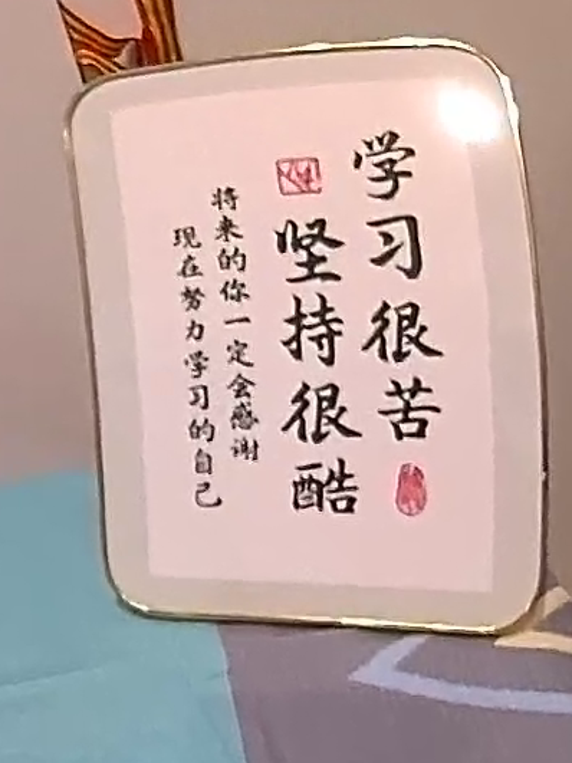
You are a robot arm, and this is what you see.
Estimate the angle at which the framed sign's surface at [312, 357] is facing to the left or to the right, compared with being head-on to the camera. 7 degrees to the left
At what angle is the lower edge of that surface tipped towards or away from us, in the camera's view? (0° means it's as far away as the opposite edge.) 2 degrees towards us
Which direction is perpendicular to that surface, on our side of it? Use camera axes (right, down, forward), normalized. [-0.15, 0.00, -0.99]
